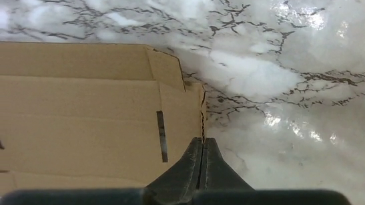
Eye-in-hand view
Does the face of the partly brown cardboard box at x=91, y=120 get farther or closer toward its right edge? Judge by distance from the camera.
Closer

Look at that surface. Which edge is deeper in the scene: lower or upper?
Lower

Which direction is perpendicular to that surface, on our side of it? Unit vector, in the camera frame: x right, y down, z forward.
(-0.21, 0.34, -0.92)

